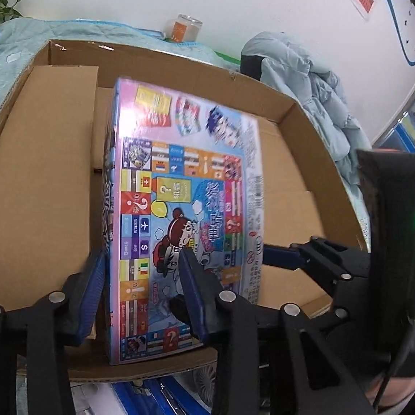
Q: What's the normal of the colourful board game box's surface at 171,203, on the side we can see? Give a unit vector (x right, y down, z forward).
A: x=0.58, y=-0.05, z=-0.82
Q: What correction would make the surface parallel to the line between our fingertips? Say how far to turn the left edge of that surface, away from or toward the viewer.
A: turn it away from the viewer by 18°
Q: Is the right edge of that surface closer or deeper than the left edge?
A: deeper
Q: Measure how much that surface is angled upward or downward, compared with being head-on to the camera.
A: up by 4°
